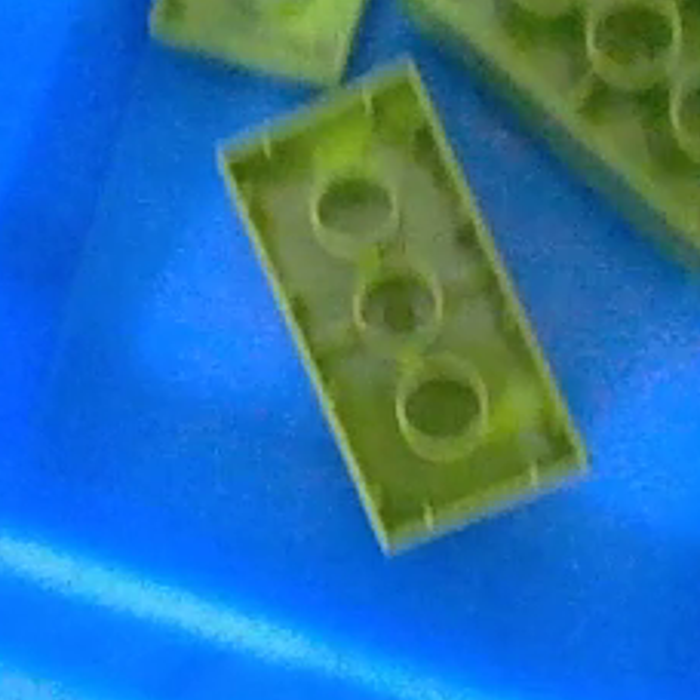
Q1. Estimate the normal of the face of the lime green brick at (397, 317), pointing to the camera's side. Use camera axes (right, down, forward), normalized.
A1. [-0.06, -0.07, -1.00]

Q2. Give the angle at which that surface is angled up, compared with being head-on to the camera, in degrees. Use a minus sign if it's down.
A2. 6

